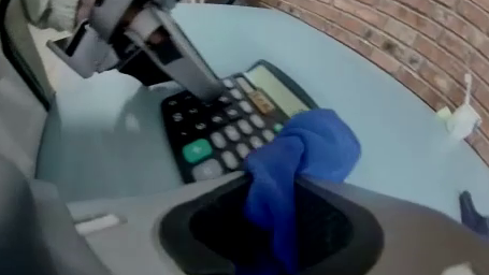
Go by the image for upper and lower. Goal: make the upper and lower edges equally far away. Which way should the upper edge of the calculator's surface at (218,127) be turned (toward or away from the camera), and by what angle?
turn it toward the camera by 31°
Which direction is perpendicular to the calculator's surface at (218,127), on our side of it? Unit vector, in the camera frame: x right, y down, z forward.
[-0.01, -0.46, -0.89]
